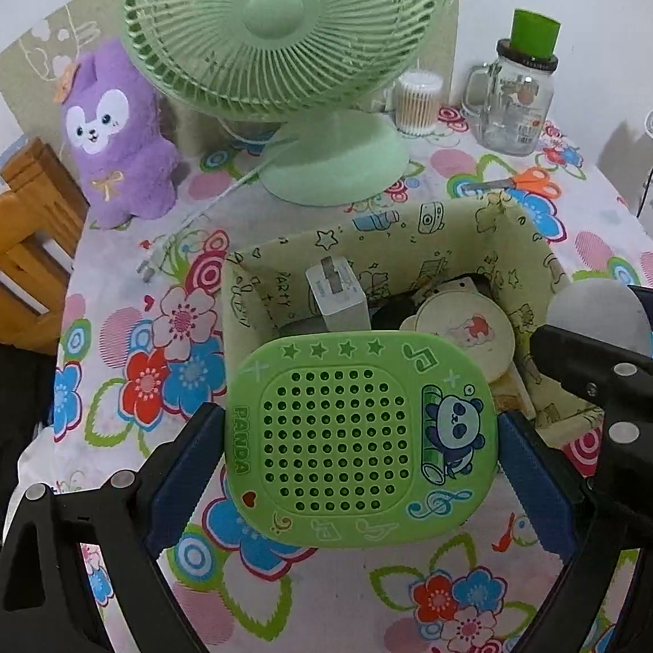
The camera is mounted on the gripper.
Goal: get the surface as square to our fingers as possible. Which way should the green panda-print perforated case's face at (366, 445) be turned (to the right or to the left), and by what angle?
turn it to the right by 2°
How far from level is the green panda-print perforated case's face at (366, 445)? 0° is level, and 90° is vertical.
7°
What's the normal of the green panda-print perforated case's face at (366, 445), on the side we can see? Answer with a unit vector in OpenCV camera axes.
x=-0.10, y=-0.32, z=-0.94
